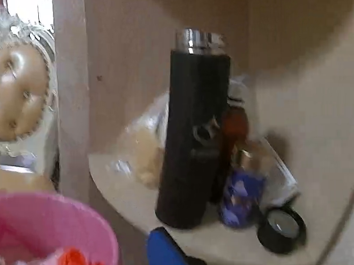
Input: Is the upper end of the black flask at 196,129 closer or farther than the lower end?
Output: Closer
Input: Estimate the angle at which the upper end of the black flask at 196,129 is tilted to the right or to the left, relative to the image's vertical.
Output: 7 deg right
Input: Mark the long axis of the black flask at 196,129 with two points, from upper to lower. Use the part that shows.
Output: 200,29 and 177,229
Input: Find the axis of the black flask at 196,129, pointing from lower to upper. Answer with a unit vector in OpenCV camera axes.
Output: [0.11, -0.94, -0.33]
